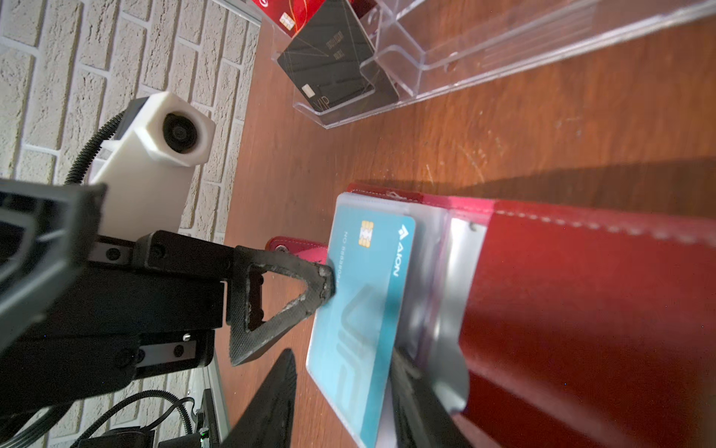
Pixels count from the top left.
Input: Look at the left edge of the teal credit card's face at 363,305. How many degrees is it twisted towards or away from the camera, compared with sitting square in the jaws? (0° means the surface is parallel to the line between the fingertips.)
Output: 52° away
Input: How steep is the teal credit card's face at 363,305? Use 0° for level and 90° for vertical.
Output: 4°
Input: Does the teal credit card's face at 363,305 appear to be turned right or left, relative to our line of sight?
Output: left
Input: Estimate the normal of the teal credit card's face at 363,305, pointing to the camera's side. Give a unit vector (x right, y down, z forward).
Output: (-0.75, -0.14, -0.65)
